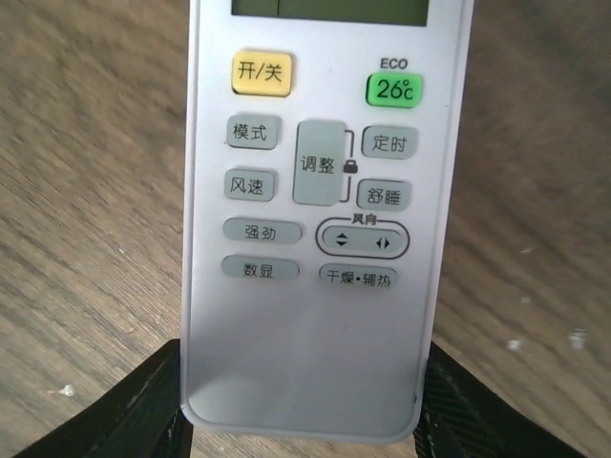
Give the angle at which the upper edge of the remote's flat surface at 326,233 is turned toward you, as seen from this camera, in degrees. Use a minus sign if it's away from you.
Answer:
8
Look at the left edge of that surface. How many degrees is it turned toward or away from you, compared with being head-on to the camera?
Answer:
3° toward me
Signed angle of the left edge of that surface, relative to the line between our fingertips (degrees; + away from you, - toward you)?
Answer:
0
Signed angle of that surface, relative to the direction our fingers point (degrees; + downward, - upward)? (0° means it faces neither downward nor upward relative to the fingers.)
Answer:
-18
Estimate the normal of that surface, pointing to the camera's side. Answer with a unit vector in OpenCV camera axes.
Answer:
(-0.01, 0.13, -0.99)
